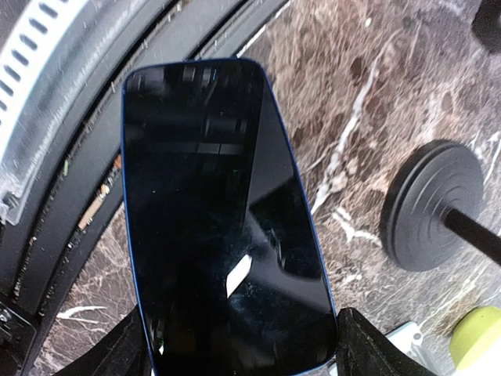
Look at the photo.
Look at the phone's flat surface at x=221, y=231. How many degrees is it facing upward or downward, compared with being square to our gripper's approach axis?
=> 45 deg up
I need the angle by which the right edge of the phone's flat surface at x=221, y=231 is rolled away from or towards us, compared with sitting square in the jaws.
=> 7 deg away
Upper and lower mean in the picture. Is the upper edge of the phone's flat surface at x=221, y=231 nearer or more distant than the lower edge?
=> more distant
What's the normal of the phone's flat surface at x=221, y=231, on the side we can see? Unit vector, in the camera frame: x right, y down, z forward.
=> [0.15, -0.34, -0.93]
